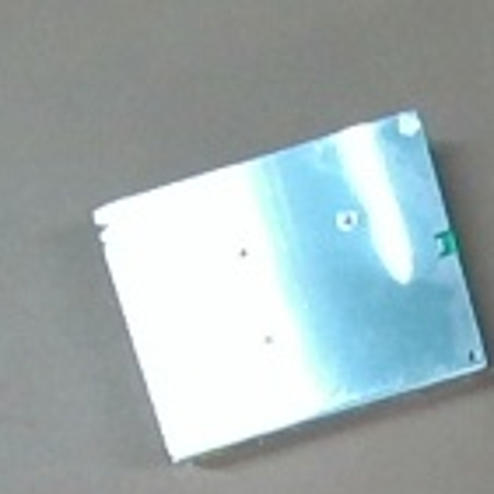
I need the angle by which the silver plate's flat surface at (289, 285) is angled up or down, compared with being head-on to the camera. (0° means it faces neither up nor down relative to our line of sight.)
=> 8 degrees up
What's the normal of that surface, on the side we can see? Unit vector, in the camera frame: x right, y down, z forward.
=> [-0.13, -0.15, -0.98]
